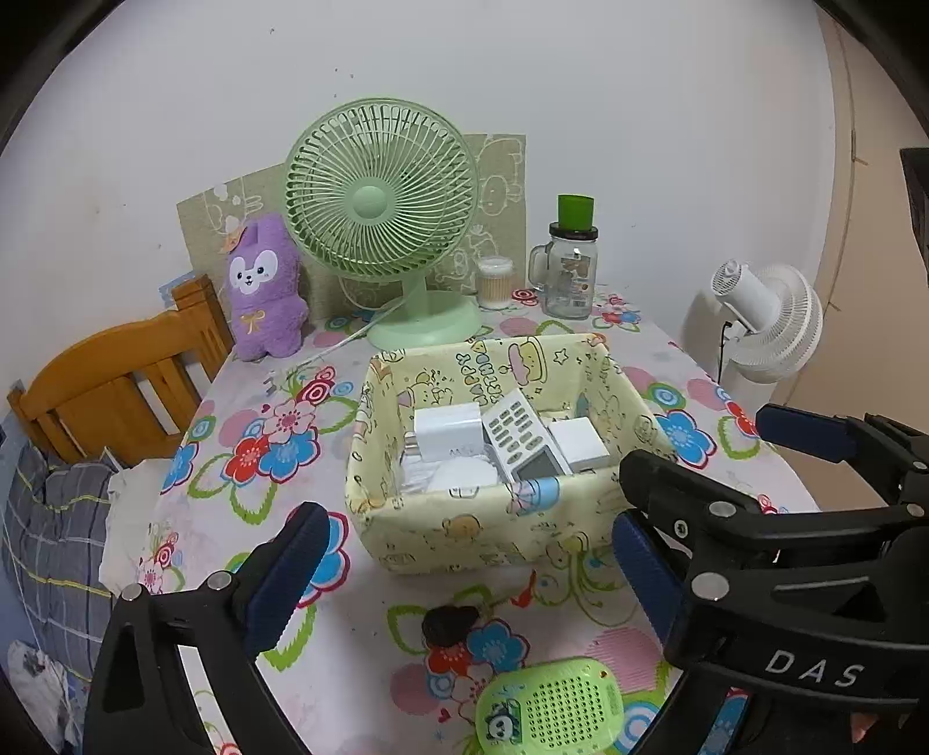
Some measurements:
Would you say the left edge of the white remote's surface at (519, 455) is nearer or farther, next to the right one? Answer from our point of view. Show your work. Normal (right, down, forward): x=-0.58, y=-0.56, z=-0.59
Result: Farther.
